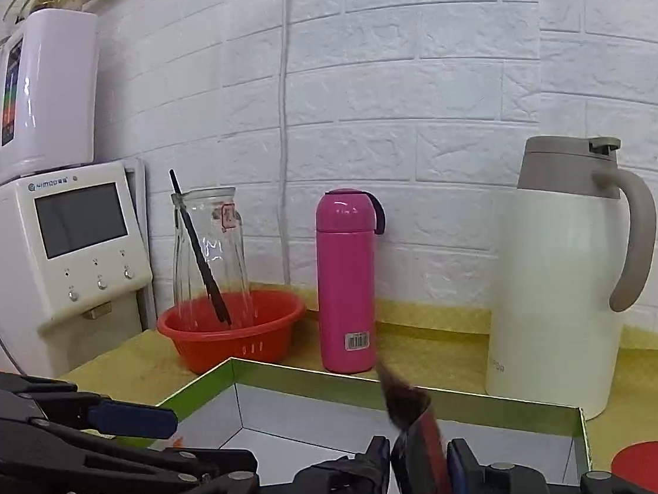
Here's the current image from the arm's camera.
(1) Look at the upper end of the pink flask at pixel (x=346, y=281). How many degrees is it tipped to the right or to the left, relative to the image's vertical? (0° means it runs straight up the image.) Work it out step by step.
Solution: Ends: upper (x=345, y=188); lower (x=349, y=373)
Result: Left by 1°
